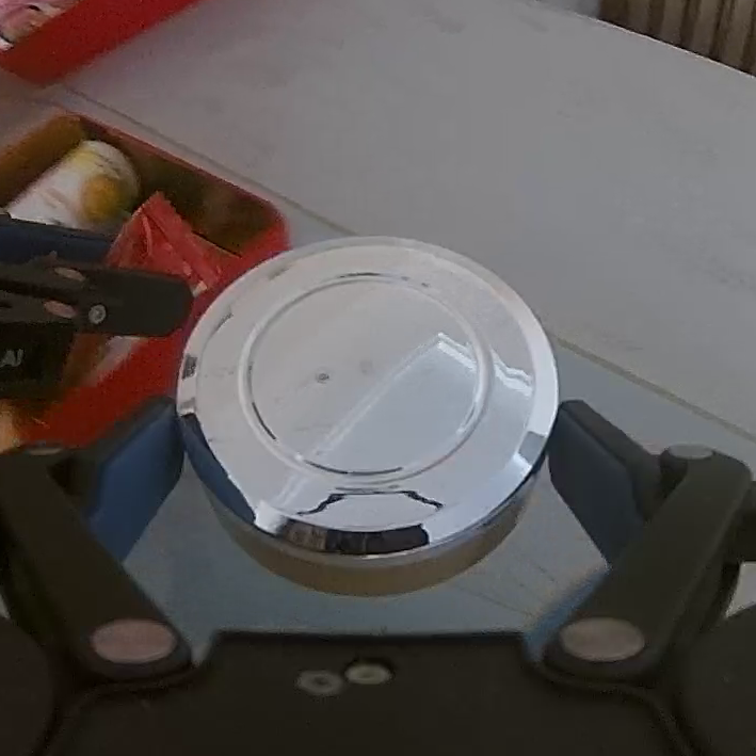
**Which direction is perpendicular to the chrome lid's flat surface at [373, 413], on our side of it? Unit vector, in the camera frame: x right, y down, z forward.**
(-0.03, -0.53, -0.85)

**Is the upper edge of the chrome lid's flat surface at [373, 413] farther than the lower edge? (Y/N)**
Y

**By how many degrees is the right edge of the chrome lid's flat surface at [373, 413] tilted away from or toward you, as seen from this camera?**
2 degrees toward me

